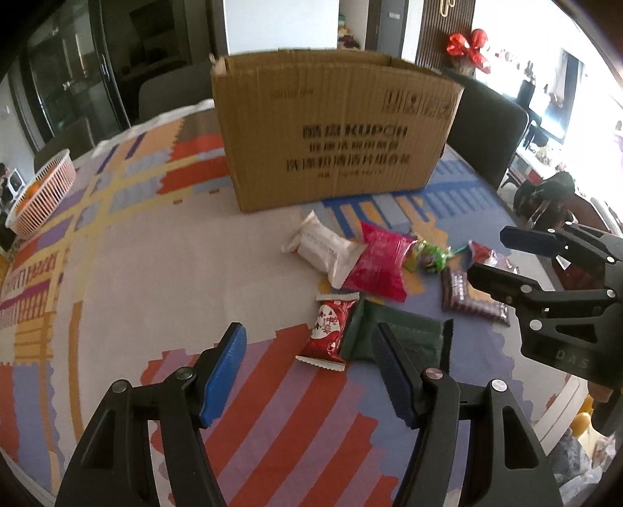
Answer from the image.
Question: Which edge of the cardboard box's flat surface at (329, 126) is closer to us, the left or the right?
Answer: Left

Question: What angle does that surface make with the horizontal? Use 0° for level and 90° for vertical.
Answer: 89 deg

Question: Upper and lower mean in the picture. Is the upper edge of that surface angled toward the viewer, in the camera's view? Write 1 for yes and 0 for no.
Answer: 1

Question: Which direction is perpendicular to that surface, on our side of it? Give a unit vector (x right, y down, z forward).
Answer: x=0.23, y=0.81, z=-0.54

